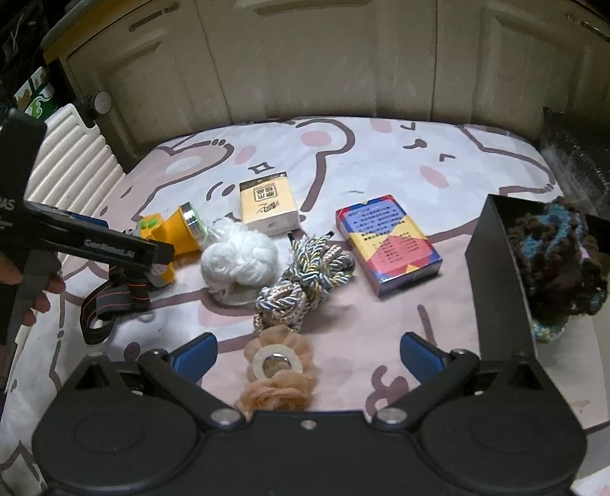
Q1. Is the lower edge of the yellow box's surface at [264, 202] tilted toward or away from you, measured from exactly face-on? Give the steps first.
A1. Normal (right, down, forward): (-0.16, -0.66, -0.74)
Result: toward

